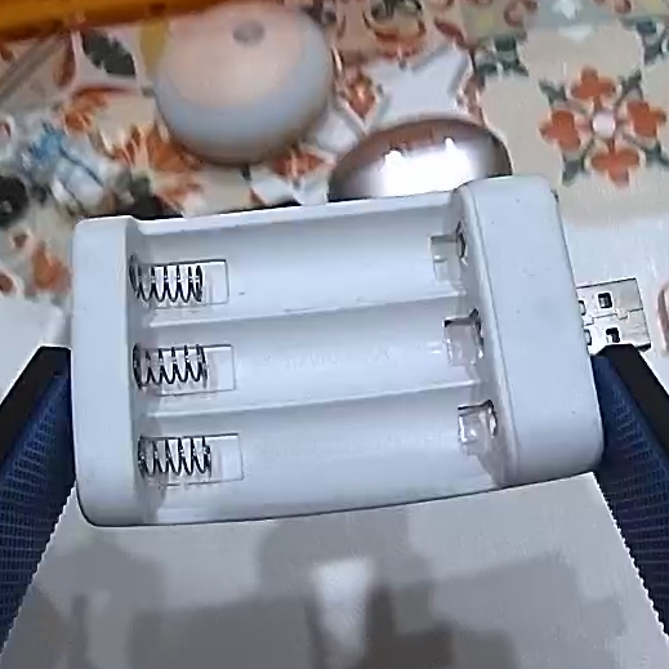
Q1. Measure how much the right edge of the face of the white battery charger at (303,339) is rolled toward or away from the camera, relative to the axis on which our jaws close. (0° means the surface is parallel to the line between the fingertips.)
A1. 0°.

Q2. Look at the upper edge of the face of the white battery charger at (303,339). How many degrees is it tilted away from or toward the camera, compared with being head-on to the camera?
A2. 18° away.

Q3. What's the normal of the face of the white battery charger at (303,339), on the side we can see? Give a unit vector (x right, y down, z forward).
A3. (0.01, -0.31, -0.95)

